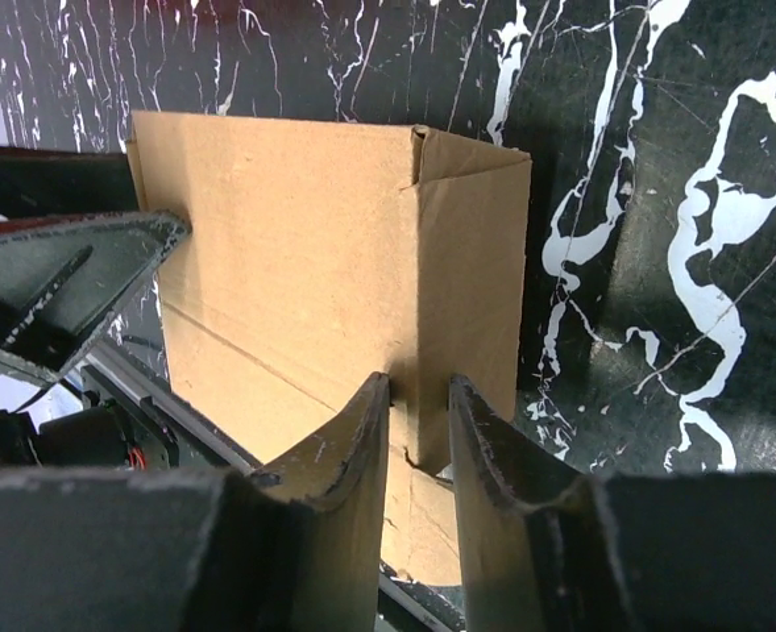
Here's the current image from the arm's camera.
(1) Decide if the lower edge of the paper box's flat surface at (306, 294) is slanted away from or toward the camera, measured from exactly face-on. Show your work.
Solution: Normal (right, down, forward): x=-0.73, y=0.25, z=-0.64
Result: away
